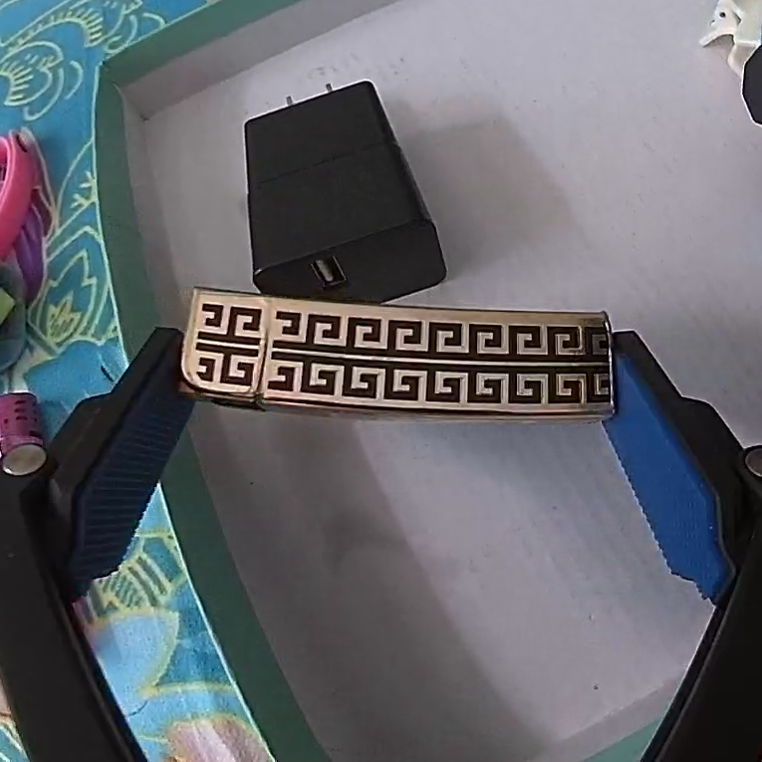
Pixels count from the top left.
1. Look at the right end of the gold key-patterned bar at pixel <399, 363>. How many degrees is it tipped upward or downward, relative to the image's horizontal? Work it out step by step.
Ends: right <614, 371>; left <184, 339>
Result: 4° down
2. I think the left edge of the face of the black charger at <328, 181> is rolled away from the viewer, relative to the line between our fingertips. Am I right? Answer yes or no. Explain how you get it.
Normal (right, down, forward): x=-0.20, y=-0.33, z=-0.92
Line between the fingertips: x=1.00, y=0.00, z=0.00
Result: yes
